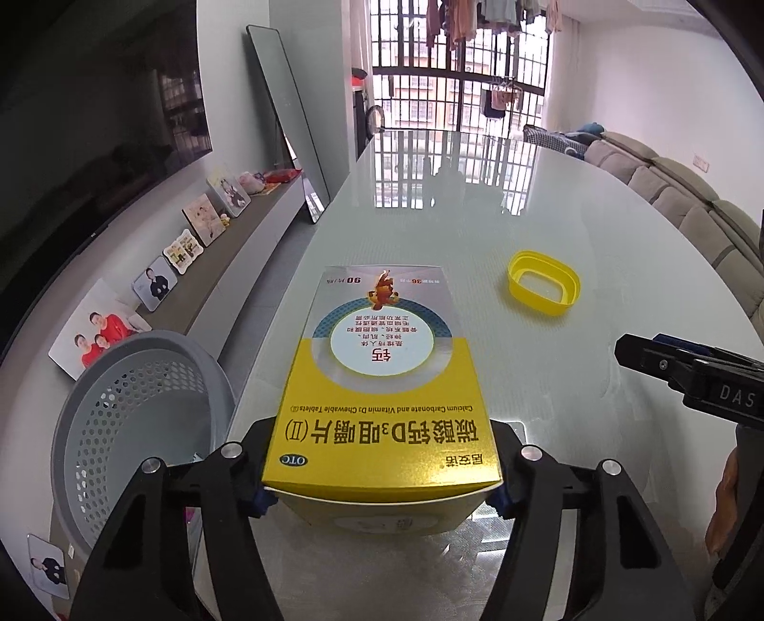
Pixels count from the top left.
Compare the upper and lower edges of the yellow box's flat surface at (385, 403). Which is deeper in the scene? the upper edge
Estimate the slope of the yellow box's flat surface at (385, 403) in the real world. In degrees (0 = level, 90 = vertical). 8 degrees
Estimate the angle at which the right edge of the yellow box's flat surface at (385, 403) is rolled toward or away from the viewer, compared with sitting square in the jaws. 1 degree toward the viewer
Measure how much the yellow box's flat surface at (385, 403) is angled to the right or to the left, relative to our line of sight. 0 degrees
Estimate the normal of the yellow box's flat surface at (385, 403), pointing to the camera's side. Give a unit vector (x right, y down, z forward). (0.00, -0.81, -0.59)
